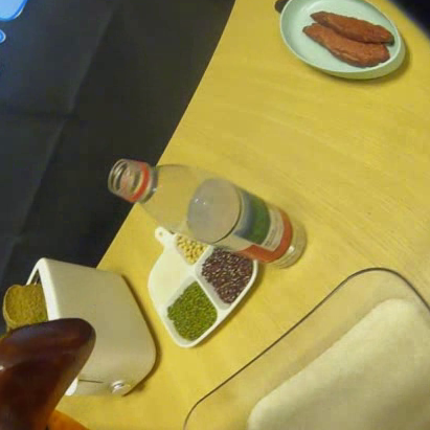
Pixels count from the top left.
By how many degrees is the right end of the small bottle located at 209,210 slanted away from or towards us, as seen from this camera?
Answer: 36 degrees away from us
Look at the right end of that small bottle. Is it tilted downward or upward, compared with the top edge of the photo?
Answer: downward
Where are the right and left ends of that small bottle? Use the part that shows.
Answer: 302,253 and 109,174
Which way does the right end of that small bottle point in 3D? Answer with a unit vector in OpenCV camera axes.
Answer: (0.77, 0.32, 0.55)
